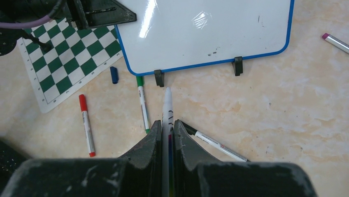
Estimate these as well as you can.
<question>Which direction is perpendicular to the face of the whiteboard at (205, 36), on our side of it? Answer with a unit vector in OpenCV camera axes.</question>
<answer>(-0.04, 0.43, -0.90)</answer>
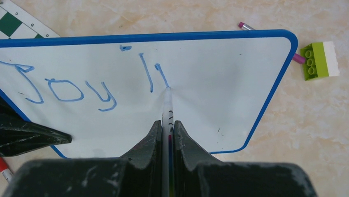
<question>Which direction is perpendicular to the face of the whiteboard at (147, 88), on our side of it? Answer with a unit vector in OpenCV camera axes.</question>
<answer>(0.05, 0.70, -0.71)</answer>
